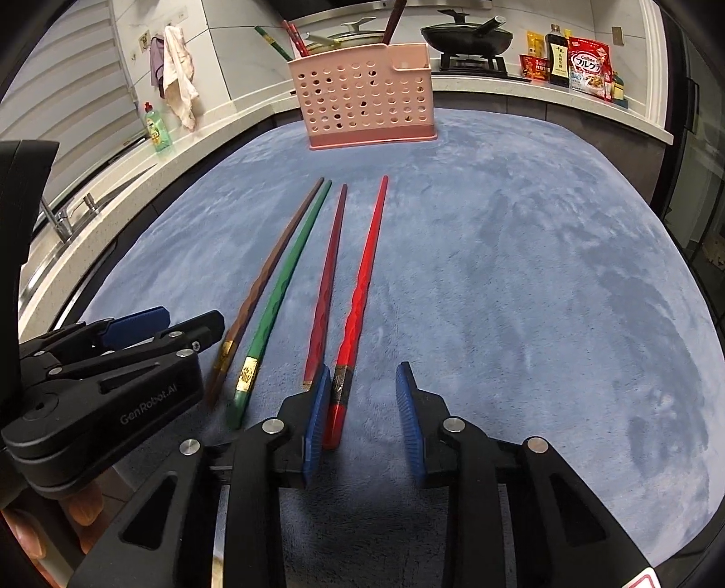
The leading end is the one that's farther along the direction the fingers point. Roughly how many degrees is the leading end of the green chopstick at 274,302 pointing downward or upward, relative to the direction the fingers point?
upward by 36°
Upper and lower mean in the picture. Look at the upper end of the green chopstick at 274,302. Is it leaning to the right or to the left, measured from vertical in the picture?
to the right
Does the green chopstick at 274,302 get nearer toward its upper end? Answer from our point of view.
no
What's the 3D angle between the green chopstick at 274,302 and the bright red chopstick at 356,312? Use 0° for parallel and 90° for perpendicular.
2°
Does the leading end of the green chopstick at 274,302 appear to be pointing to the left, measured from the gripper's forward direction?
no
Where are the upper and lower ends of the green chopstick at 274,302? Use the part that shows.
330,180 and 232,429
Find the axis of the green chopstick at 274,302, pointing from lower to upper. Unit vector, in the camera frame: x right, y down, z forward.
x=0.12, y=-0.75, z=0.65
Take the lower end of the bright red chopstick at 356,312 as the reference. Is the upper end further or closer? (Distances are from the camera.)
further
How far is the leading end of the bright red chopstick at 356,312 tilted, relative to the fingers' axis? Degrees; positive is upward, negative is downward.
36
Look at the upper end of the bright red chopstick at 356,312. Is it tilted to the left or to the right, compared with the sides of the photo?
to the right
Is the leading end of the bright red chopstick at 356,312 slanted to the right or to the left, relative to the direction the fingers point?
to the right
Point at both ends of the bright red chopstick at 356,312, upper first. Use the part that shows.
386,175 and 328,449
